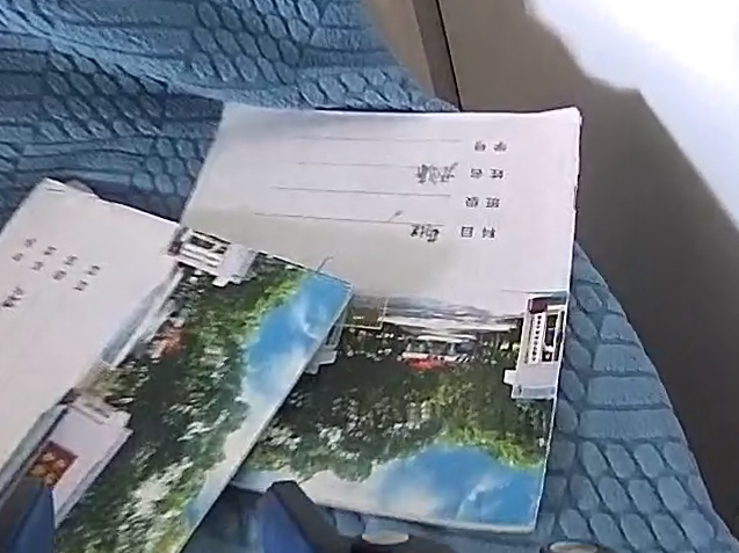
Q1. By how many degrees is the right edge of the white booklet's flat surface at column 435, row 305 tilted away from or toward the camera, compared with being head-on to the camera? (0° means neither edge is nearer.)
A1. 8° toward.

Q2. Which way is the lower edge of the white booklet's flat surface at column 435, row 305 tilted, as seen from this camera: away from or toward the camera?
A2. Toward.

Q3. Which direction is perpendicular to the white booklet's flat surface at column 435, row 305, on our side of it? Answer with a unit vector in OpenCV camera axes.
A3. (-0.17, -0.61, -0.77)

